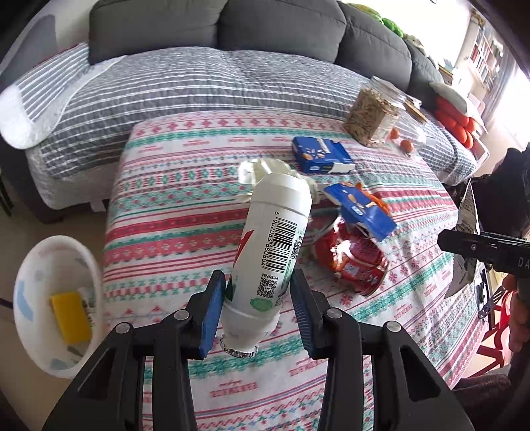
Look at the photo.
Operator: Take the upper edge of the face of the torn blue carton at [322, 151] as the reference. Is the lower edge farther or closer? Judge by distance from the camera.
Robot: closer
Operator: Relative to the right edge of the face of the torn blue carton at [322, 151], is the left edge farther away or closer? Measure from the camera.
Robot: closer
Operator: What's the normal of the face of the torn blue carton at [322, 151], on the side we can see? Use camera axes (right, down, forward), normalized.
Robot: [0.20, -0.51, -0.84]
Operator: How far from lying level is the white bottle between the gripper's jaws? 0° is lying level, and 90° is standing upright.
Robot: 33 degrees
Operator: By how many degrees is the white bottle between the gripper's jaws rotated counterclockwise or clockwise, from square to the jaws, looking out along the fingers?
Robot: 17 degrees clockwise
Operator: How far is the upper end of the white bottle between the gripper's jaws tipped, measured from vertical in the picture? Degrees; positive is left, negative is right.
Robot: -17
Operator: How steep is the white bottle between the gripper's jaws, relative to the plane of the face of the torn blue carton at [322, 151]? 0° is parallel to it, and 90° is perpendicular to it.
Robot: 30 degrees
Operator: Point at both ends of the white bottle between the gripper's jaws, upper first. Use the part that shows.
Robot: [289, 175] and [234, 356]
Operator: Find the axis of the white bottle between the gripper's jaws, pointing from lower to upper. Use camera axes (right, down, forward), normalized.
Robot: [0.28, -0.96, 0.06]
